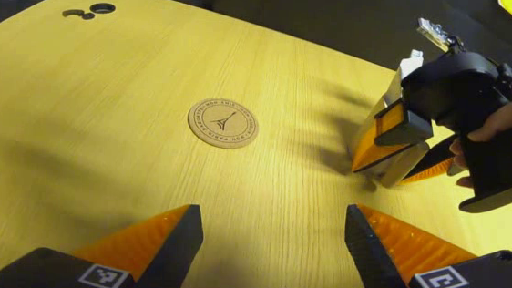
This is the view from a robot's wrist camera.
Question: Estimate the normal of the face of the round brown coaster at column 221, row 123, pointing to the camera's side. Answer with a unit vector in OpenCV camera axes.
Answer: [0.29, -0.58, -0.76]

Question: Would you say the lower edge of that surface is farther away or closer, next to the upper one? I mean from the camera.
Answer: closer

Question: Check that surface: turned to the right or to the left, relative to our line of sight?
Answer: right

